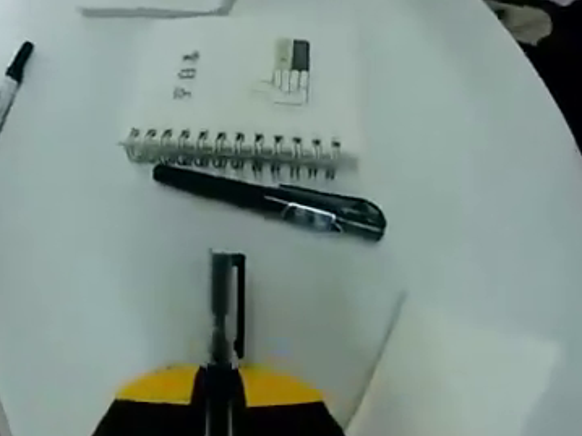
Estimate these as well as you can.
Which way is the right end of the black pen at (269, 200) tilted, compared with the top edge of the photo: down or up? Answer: Down
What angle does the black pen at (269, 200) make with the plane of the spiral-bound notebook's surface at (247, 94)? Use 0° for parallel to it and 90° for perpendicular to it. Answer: 1 degree
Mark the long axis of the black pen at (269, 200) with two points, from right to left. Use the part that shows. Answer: (385, 226) and (152, 175)
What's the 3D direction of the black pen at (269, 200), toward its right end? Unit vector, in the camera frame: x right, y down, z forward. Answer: x=0.98, y=0.22, z=-0.01
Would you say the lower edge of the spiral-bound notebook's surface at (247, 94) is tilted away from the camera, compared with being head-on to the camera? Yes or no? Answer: No
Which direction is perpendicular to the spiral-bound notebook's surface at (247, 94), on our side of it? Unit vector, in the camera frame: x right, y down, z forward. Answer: x=0.03, y=-0.21, z=-0.98
